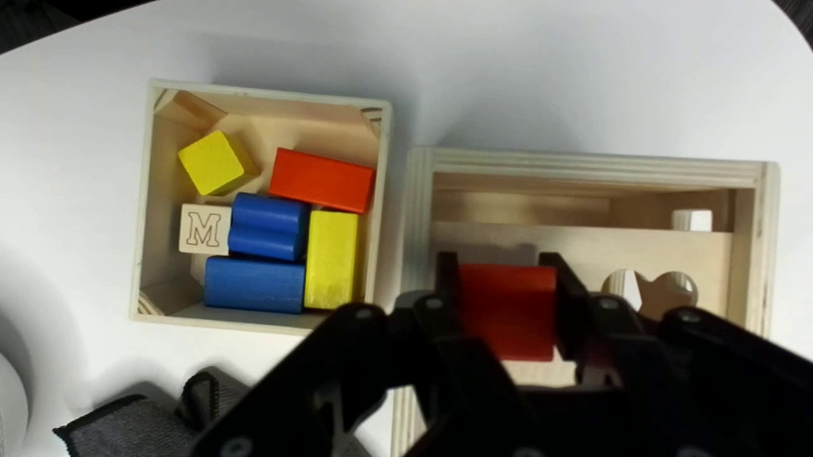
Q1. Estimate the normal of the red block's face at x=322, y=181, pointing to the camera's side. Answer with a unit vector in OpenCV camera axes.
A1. x=0.05, y=-0.01, z=-1.00

